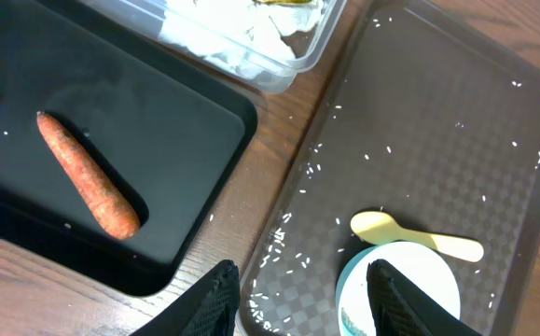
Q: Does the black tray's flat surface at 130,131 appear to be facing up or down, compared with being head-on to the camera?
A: Up
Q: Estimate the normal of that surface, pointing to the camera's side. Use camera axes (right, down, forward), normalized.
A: (0.10, -0.09, -0.99)
